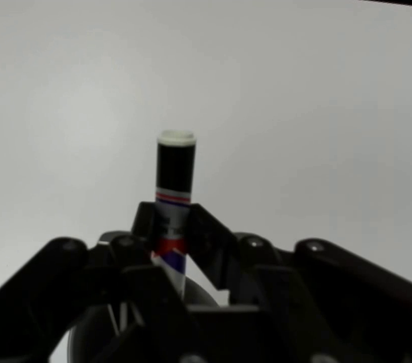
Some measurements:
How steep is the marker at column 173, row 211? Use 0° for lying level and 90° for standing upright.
43°.

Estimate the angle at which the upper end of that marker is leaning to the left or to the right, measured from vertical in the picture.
Right by 4°.

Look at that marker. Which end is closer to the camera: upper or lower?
Upper.

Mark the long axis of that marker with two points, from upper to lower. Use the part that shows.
column 178, row 130 and column 167, row 294

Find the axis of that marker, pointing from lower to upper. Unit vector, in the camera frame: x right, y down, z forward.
(0.08, -0.98, -0.19)

